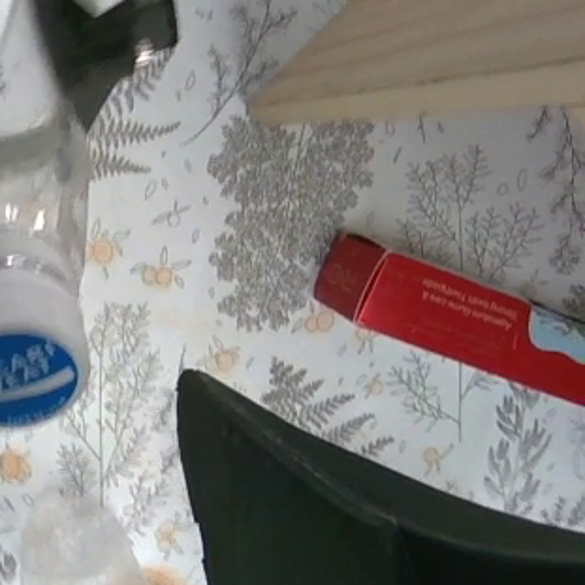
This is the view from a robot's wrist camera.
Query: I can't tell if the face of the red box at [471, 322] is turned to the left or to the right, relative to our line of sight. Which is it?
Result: To the right.
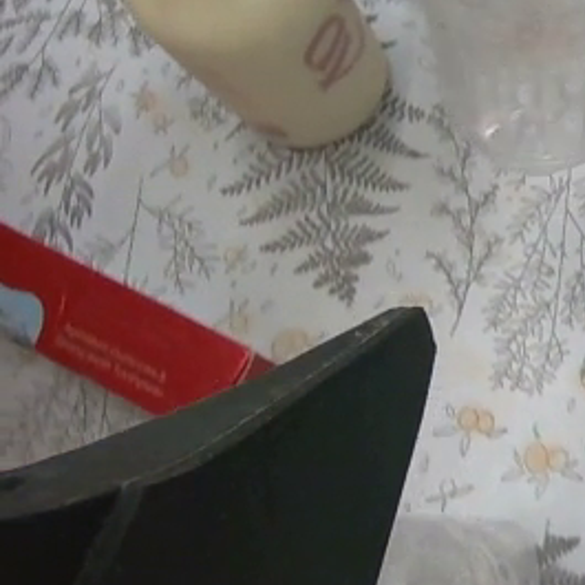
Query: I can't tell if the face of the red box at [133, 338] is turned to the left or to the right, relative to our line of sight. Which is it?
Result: To the left.
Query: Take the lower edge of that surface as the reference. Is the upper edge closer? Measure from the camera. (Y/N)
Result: N
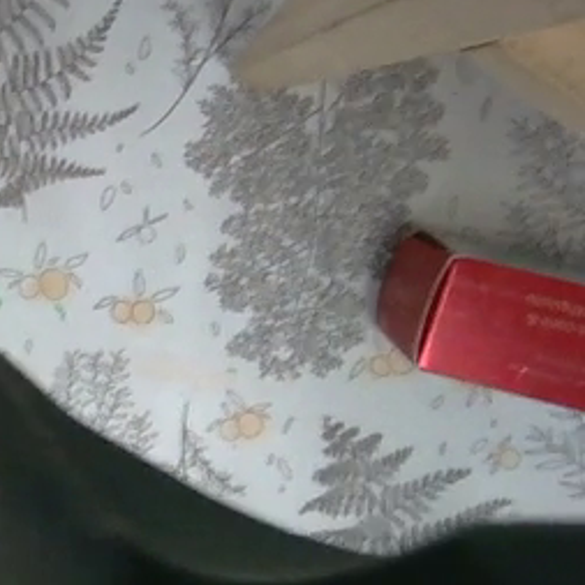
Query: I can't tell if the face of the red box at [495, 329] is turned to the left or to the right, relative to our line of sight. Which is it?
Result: To the right.
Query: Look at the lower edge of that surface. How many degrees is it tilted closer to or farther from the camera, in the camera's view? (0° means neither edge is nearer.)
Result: Farther from the camera by 13 deg.
